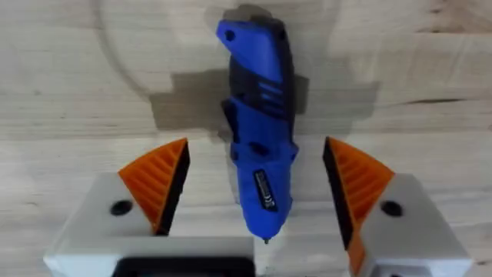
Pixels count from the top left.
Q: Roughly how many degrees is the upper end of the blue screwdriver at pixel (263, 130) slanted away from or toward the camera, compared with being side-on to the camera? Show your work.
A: Ends: upper (257, 16); lower (268, 243)
Axis, lower to upper (right, down, forward): x=-0.07, y=-0.85, z=-0.52
Result: 35° toward
